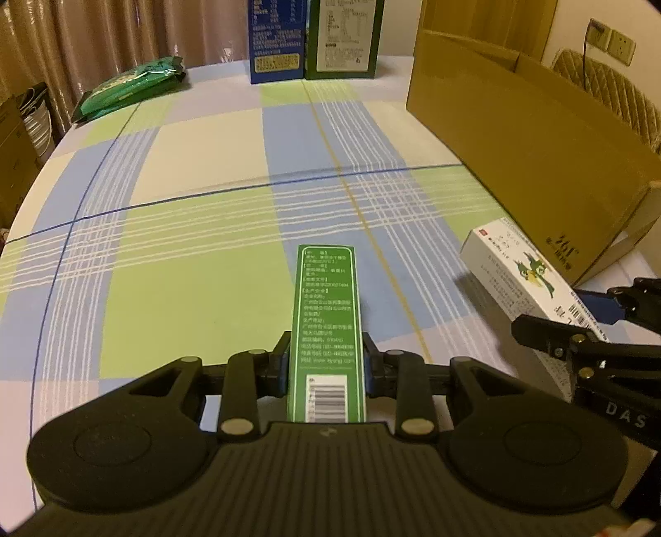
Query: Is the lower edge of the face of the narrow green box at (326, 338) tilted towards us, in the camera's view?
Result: Yes
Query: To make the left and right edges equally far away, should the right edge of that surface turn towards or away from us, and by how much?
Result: Turn it towards us by 1 degree
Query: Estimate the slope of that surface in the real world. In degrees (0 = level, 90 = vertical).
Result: 5 degrees
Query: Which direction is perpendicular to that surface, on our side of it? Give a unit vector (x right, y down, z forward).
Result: x=0.02, y=-0.65, z=-0.76
